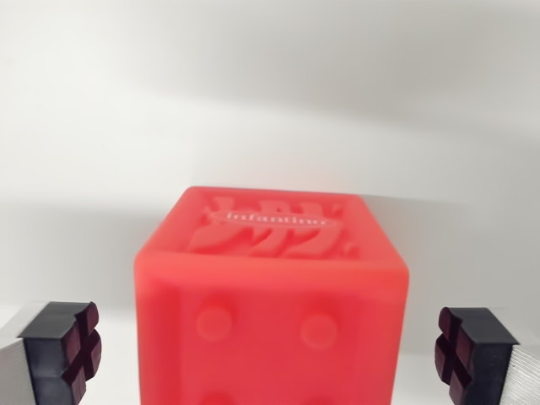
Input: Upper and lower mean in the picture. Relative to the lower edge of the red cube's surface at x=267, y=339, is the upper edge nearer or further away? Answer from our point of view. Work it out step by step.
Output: Normal (right, down, forward): (0.03, 0.27, -0.96)
Result: Nearer.
